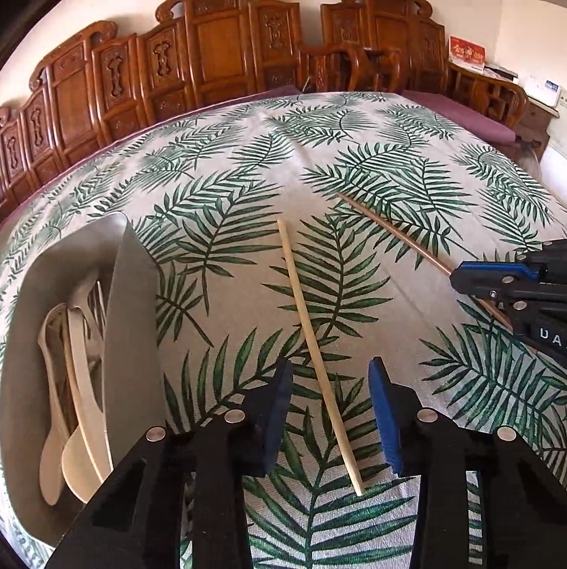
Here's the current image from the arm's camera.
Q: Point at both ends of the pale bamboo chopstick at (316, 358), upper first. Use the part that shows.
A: (278, 218) and (361, 495)
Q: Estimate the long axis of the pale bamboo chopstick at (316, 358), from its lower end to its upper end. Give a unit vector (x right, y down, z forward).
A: (-0.19, -0.78, 0.60)
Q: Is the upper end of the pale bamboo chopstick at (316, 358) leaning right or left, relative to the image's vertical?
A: Left.
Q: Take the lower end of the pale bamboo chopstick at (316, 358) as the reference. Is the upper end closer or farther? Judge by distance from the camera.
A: Farther.
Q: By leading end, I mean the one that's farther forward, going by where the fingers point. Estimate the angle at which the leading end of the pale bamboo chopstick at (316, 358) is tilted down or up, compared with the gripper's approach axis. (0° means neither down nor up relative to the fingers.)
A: Up by 42 deg.
